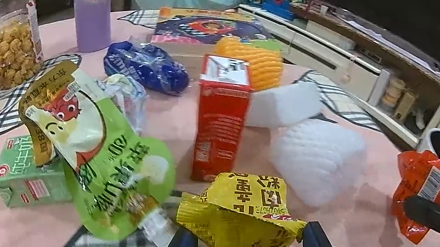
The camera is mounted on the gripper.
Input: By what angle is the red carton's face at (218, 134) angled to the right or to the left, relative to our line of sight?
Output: 2 degrees to the left
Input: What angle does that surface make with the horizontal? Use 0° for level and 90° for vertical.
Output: 89 degrees
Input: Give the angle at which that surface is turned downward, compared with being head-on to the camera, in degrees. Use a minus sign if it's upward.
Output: 38
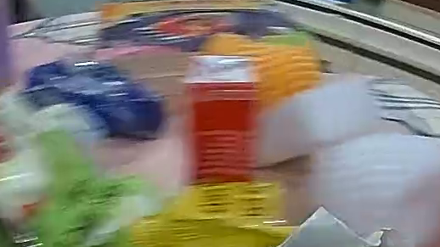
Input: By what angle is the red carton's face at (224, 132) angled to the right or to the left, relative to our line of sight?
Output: 4 degrees to the right
